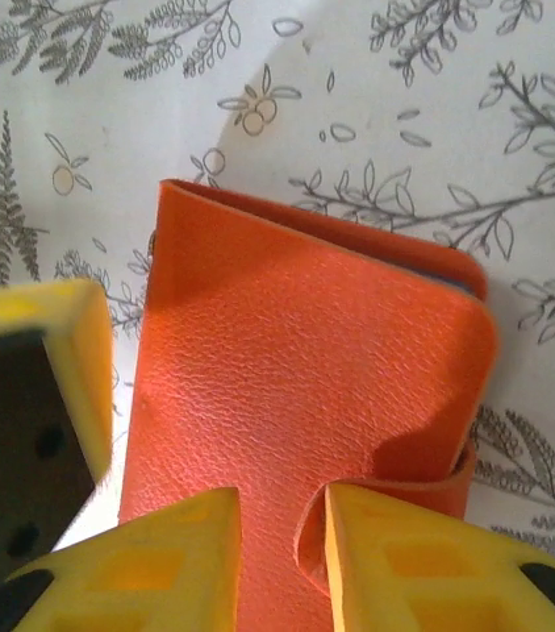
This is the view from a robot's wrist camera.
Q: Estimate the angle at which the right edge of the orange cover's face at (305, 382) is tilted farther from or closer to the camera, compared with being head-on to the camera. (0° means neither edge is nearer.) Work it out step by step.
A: Normal (right, down, forward): [-0.52, 0.13, -0.85]
Result: 29 degrees closer
